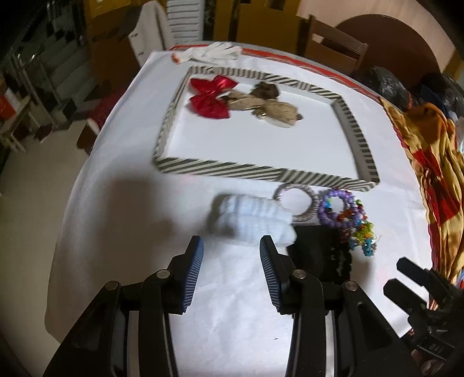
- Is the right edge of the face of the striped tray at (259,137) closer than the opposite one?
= no
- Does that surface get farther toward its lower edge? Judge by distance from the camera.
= no
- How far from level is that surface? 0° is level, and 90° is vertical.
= 1°
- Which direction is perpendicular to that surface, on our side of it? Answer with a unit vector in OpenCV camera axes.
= (0.11, -0.40, -0.91)
